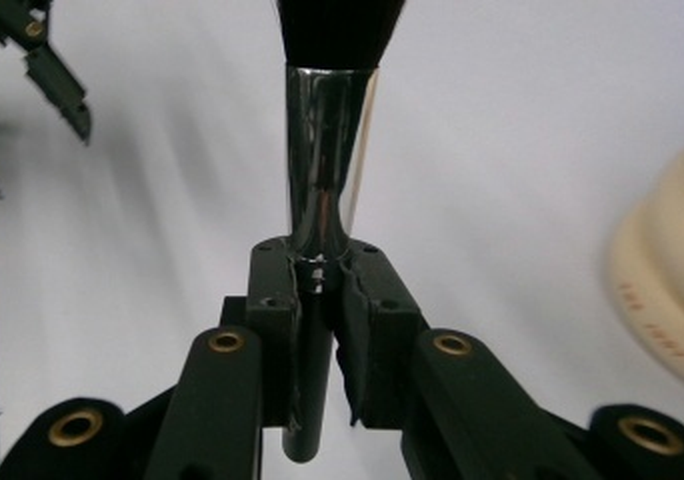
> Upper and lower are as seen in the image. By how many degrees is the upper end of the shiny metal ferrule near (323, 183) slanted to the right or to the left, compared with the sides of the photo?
4 degrees right.
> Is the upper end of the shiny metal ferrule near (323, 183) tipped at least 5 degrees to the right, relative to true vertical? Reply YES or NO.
YES
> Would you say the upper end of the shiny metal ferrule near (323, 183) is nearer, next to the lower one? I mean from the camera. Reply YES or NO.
YES
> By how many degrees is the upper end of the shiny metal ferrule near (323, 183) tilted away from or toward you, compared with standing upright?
20 degrees away.
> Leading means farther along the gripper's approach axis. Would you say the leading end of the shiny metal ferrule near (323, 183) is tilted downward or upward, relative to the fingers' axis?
Down.
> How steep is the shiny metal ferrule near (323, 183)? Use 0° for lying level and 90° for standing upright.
67 degrees.
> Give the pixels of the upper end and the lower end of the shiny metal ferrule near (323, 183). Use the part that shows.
(332, 67) and (315, 291)
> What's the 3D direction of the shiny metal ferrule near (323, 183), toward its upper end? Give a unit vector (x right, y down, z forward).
(0.09, -0.80, -0.60)
